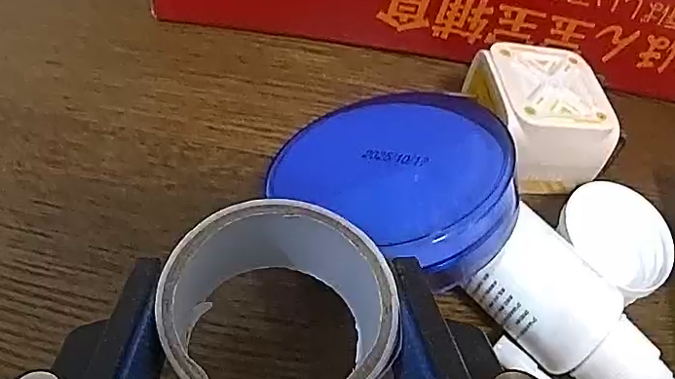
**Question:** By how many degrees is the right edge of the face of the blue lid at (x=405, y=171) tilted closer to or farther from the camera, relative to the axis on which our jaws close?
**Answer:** closer to the camera by 14 deg

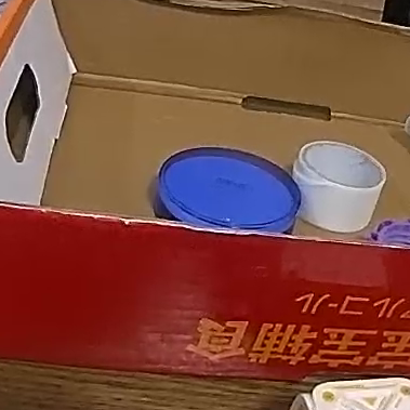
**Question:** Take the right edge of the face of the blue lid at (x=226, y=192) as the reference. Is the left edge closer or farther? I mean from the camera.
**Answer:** closer

